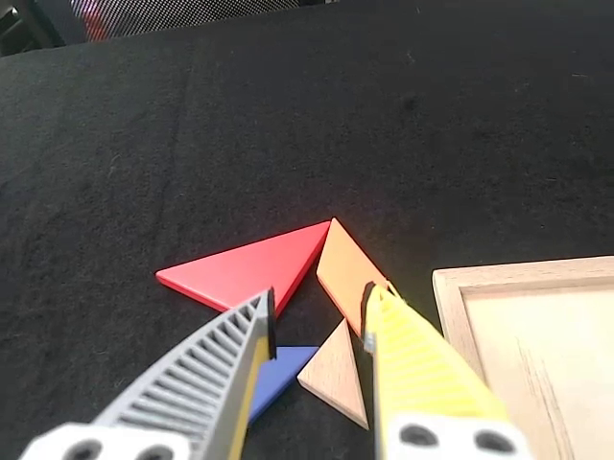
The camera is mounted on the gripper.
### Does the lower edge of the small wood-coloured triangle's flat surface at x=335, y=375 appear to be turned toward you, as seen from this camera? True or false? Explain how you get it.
Normal (right, down, forward): x=-0.07, y=-0.58, z=-0.81
Result: True.

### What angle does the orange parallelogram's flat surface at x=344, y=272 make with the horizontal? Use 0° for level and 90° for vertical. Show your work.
Normal (right, down, forward): x=-0.12, y=-0.56, z=-0.82
Up: x=-0.11, y=-0.62, z=-0.78
Result: 4°.

